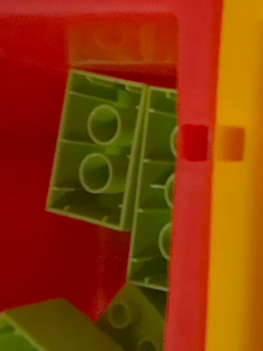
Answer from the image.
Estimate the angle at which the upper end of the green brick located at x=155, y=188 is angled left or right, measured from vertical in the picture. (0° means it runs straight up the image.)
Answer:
right by 5 degrees
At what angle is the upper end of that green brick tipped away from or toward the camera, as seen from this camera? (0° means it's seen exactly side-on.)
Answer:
toward by 4 degrees
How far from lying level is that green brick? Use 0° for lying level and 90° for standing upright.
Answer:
0 degrees
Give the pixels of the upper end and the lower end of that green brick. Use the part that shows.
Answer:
x=164, y=88 and x=147, y=290
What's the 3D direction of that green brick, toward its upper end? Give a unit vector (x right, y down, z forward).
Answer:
x=0.08, y=-1.00, z=-0.04
